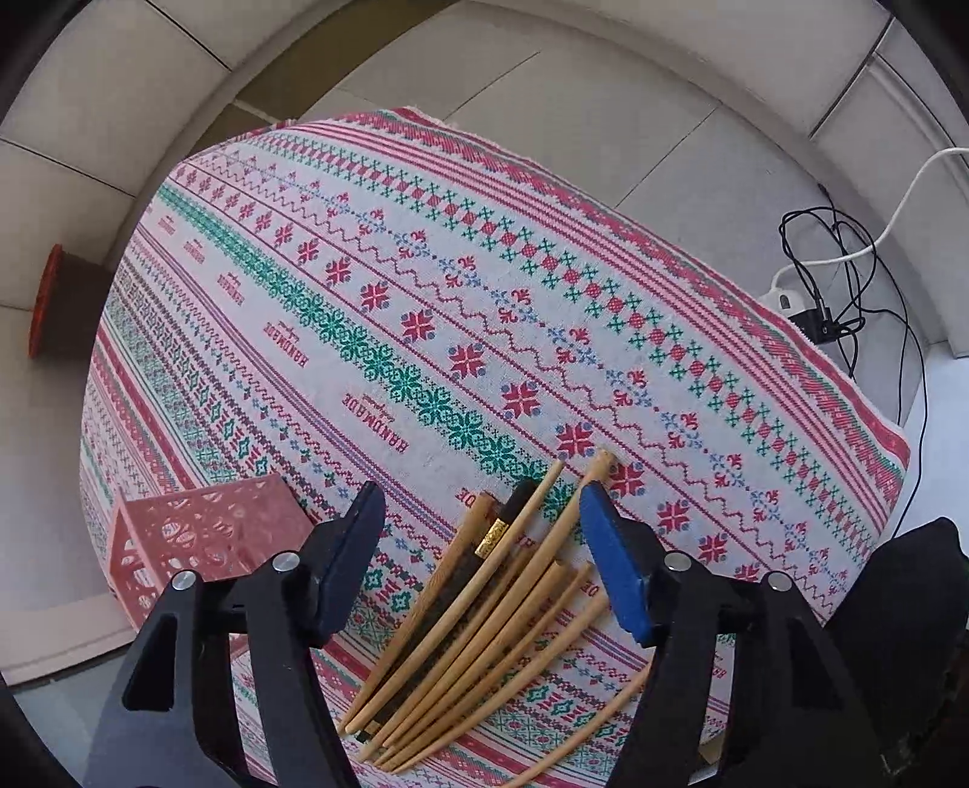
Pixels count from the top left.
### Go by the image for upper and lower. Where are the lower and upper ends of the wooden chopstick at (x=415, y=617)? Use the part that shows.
(x=337, y=733) and (x=490, y=494)

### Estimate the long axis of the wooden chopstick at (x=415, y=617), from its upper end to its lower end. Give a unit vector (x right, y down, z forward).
x=-0.48, y=0.88, z=0.04

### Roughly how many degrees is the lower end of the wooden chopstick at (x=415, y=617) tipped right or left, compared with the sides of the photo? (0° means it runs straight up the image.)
Left by 33 deg

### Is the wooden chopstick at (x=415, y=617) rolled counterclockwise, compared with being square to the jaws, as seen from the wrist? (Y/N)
N

